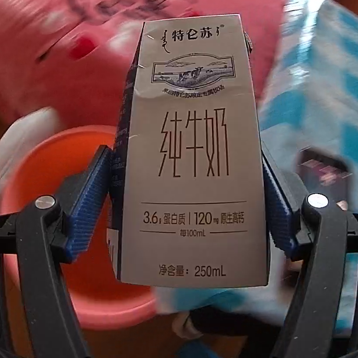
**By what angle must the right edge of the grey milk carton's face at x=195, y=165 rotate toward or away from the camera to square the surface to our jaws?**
Turn it 8 degrees away from the camera

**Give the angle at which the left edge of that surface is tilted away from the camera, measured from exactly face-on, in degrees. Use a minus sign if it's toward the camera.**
4

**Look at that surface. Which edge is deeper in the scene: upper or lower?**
Upper

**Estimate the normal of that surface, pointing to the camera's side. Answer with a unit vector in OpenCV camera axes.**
[-0.13, -0.20, -0.97]

